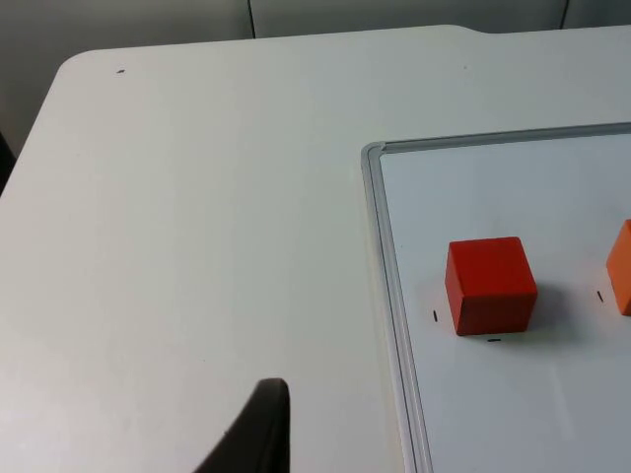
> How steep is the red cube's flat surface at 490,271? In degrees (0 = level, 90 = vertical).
2°.
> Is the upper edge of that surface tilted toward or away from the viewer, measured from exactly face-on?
Away.
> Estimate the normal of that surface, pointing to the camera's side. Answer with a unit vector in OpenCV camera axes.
[-0.10, -0.67, -0.74]
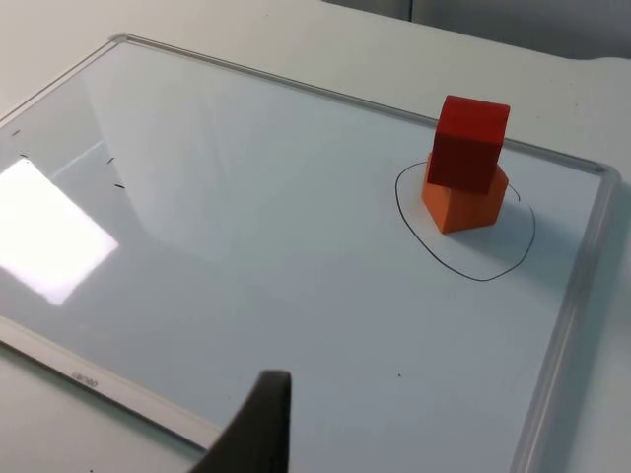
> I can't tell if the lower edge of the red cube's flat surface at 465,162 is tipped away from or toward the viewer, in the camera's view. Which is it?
Away.
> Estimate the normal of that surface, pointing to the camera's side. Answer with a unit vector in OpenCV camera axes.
[-0.35, 0.68, -0.64]
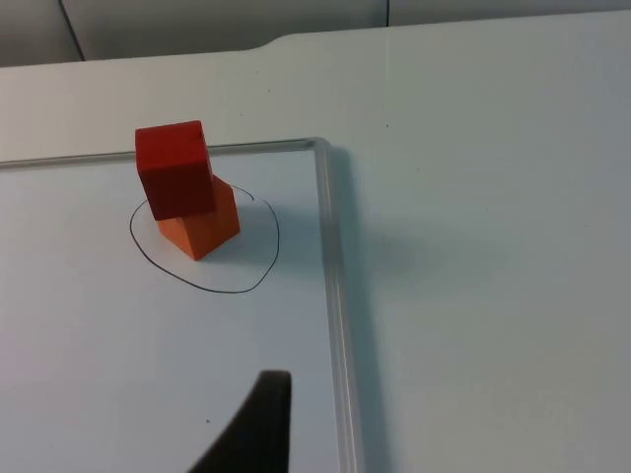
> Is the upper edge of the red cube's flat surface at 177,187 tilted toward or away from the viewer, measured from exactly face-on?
Toward.
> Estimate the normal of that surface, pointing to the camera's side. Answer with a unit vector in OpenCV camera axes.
[0.17, 0.72, -0.67]
